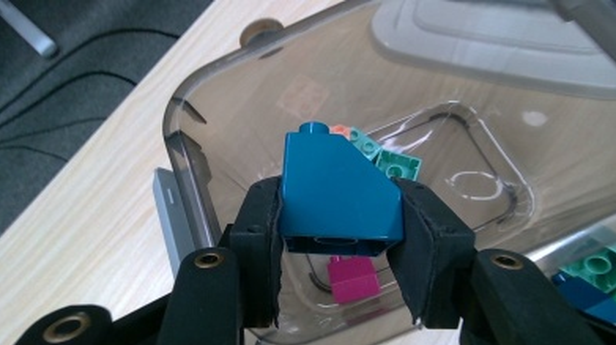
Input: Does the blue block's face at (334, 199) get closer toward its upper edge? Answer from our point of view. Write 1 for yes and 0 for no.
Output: 0
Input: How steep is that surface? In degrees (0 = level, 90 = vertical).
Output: 12 degrees
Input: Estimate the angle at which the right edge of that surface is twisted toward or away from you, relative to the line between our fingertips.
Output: 3 degrees toward
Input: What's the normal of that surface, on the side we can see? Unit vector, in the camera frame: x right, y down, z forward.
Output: [-0.05, -0.53, -0.85]
